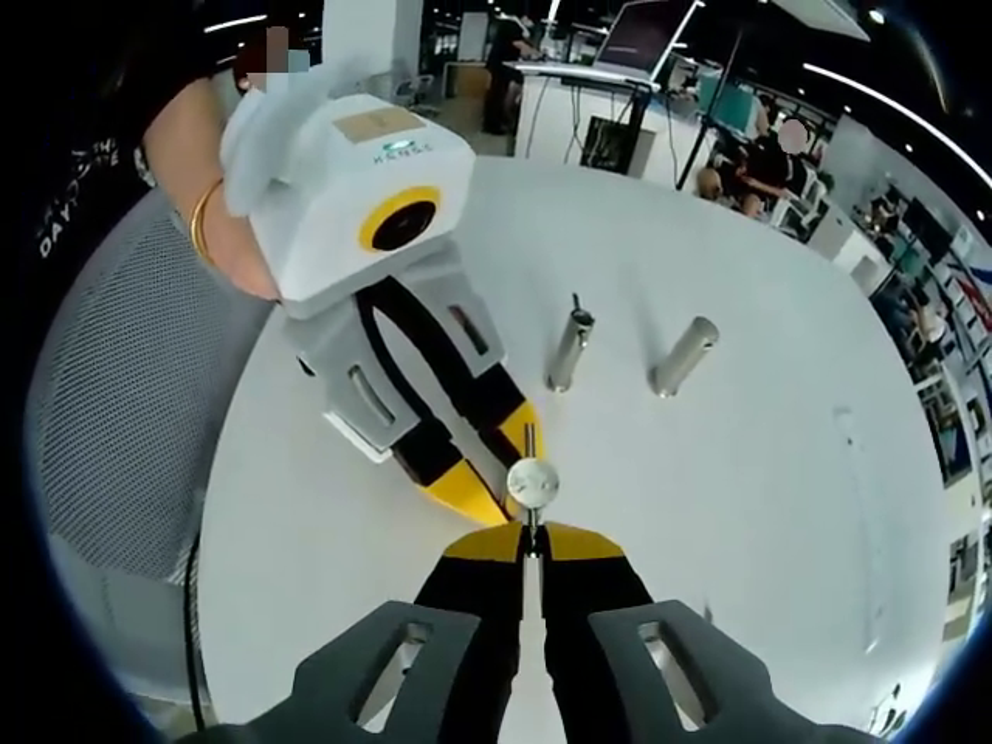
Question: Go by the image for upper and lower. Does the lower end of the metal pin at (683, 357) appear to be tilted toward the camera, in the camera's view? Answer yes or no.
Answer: no

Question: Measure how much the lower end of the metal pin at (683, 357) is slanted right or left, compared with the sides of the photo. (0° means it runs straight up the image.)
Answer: left by 39 degrees

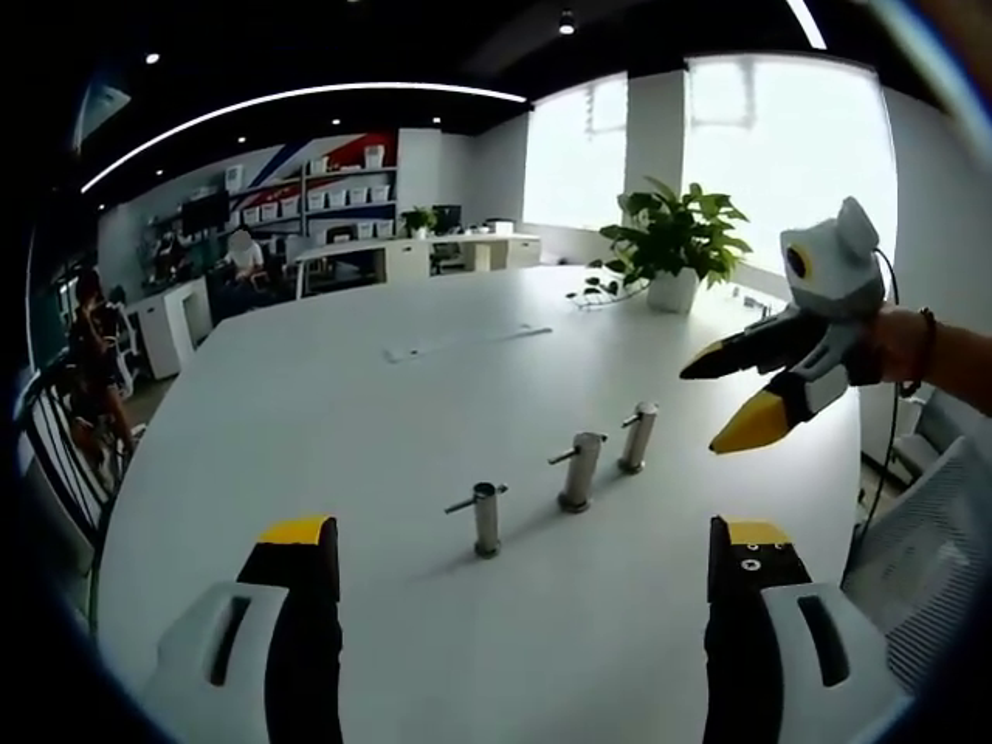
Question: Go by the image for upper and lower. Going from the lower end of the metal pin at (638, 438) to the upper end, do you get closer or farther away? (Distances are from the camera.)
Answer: closer

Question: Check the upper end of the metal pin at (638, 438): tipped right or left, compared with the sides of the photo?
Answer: right

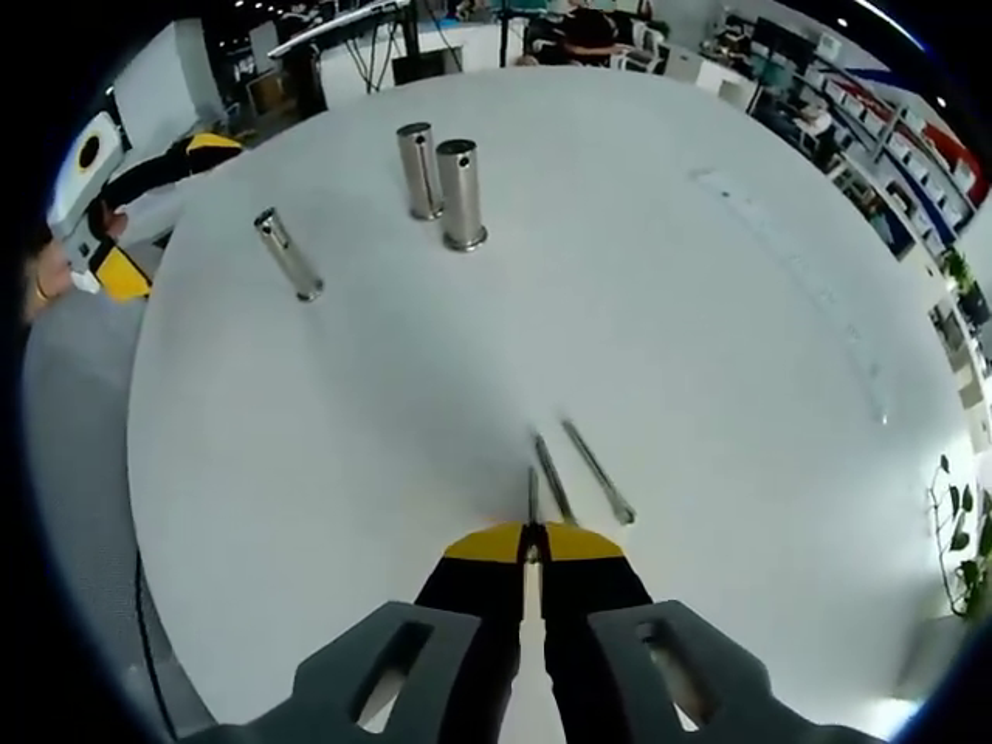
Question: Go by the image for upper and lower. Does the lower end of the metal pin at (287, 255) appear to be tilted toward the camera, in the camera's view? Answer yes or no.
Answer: no

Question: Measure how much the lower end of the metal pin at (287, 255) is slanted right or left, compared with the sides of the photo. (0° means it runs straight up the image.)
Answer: right by 33 degrees

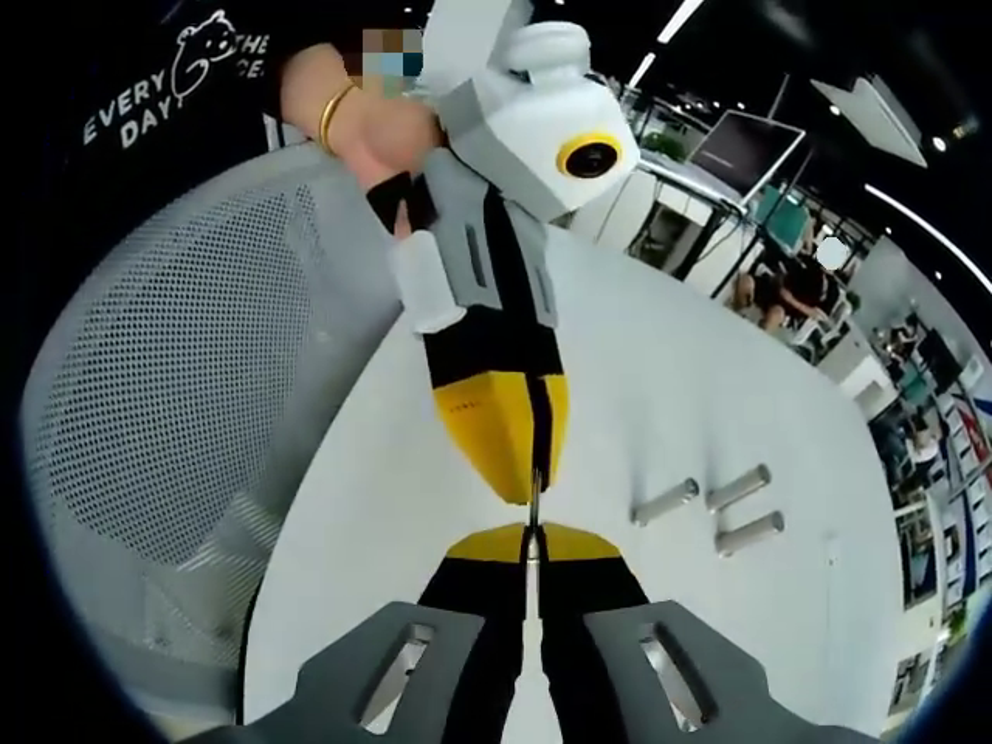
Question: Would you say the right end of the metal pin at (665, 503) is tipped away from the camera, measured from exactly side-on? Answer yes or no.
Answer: no

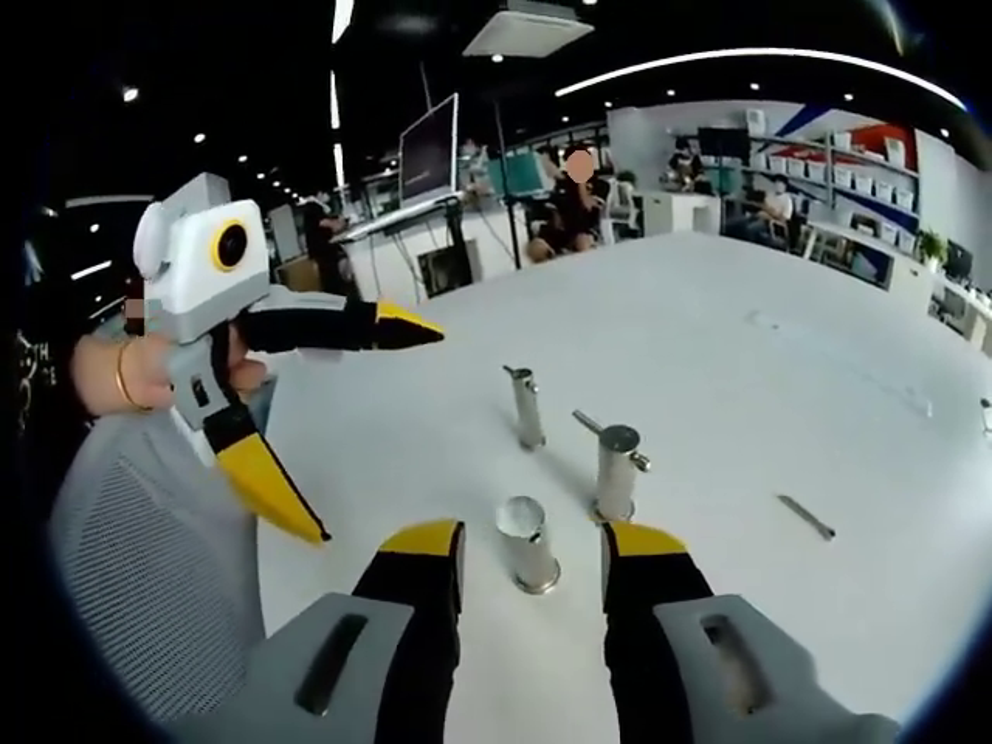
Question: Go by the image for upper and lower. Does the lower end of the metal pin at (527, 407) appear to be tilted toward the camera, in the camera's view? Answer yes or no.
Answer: no

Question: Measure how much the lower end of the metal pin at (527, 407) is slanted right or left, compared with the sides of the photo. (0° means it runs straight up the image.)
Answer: right by 8 degrees

